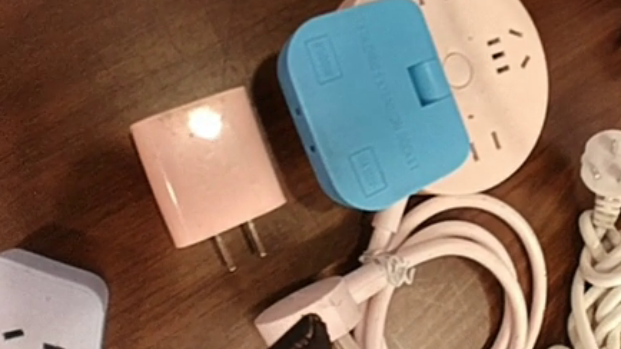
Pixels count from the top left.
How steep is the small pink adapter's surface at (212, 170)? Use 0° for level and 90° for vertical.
0°
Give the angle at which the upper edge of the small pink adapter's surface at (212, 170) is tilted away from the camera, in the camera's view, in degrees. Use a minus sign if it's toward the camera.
0
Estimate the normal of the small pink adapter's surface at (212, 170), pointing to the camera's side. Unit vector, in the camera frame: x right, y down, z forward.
[0.29, 0.01, -0.96]
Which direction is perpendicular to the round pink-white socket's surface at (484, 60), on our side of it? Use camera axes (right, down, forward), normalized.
[0.28, 0.01, -0.96]
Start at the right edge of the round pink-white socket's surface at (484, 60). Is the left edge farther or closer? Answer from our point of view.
closer
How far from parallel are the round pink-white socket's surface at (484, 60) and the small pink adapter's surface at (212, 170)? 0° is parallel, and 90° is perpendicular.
1°
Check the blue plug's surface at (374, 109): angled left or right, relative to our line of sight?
right
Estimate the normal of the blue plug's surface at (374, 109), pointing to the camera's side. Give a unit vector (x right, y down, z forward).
[0.29, -0.01, -0.96]
